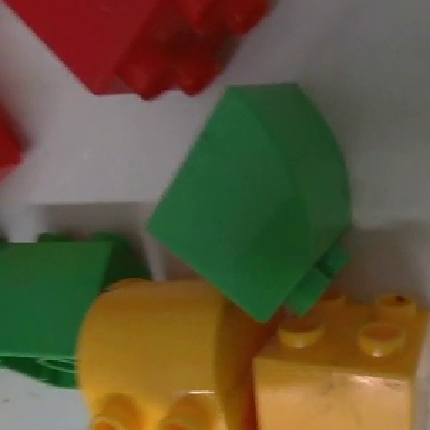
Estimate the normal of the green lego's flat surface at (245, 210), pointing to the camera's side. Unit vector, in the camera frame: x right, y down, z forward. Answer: x=-0.41, y=0.22, z=-0.89
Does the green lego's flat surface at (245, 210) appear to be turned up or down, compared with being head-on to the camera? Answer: Down.
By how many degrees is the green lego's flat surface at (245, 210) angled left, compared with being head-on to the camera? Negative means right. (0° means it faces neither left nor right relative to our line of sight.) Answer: 22
